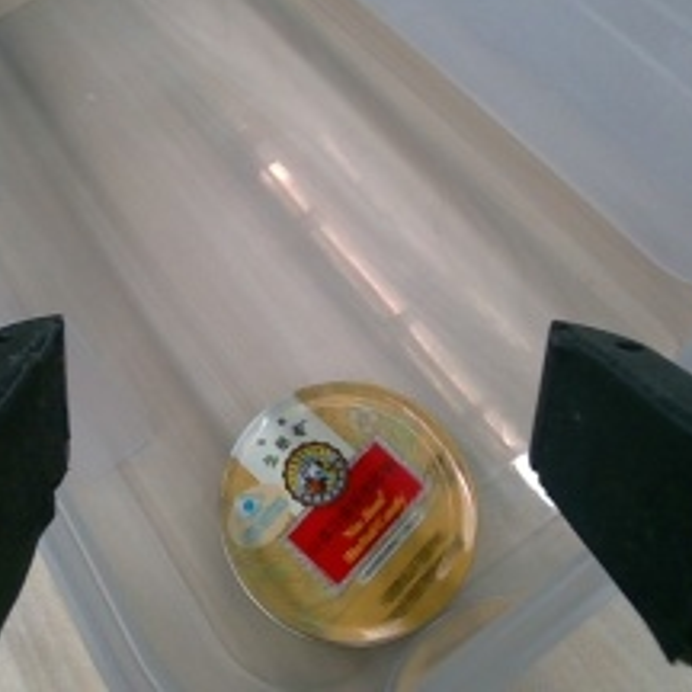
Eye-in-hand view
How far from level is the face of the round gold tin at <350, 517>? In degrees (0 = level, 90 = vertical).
1 degree

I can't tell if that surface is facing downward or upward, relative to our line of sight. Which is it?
upward

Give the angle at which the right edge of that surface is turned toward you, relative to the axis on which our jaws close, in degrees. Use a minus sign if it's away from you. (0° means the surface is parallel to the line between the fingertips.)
7

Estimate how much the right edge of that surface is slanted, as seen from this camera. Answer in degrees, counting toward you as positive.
-2

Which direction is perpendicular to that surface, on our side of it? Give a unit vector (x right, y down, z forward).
x=0.03, y=-0.40, z=-0.92

